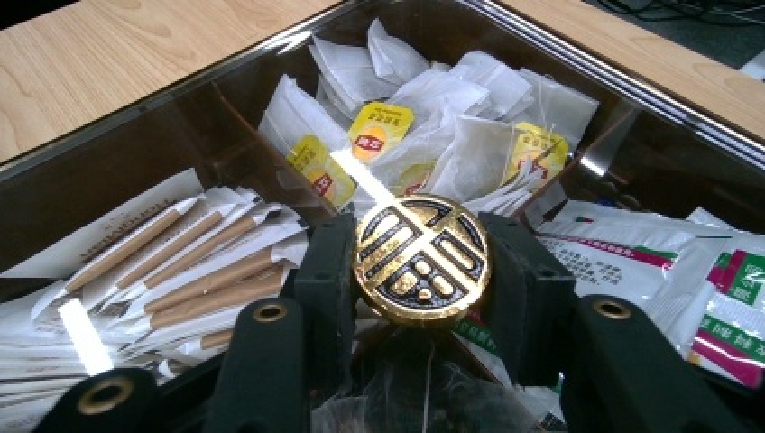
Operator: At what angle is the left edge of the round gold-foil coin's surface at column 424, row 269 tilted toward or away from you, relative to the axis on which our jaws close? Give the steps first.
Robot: Normal (right, down, forward): [-0.09, -0.59, -0.80]
Line between the fingertips: [1.00, 0.01, 0.01]
Result: 5 degrees away
